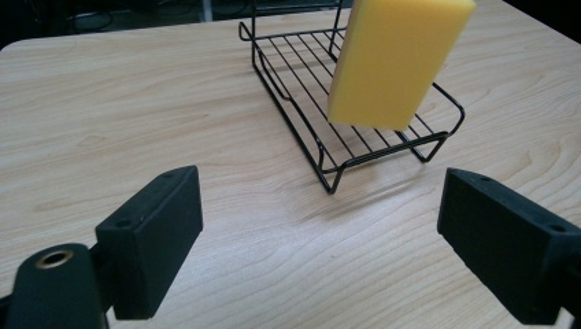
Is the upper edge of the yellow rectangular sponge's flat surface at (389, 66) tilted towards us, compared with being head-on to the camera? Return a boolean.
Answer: true
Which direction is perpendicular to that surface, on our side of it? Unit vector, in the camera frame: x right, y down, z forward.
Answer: (-0.04, 0.76, -0.65)
